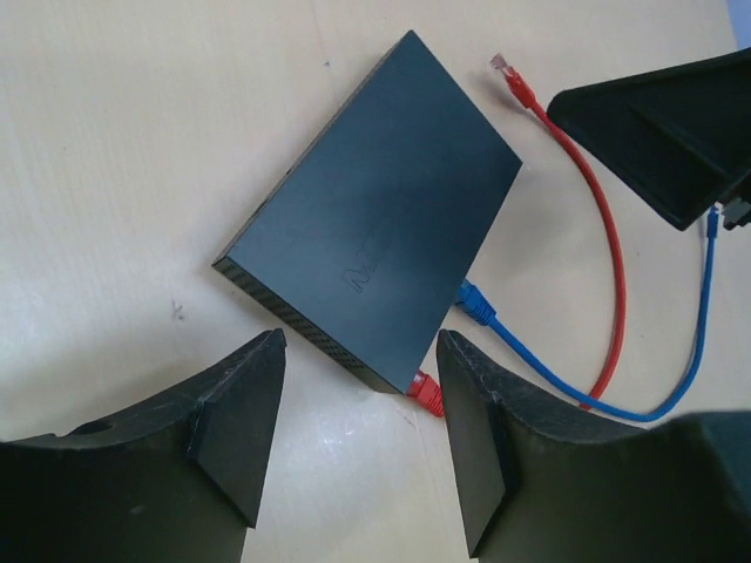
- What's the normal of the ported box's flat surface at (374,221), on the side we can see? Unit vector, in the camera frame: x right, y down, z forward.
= (0.53, -0.14, -0.84)
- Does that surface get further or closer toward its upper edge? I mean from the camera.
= further
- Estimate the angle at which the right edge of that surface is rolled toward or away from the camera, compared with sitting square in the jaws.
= 33° away
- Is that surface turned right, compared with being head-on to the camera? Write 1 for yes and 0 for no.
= 1
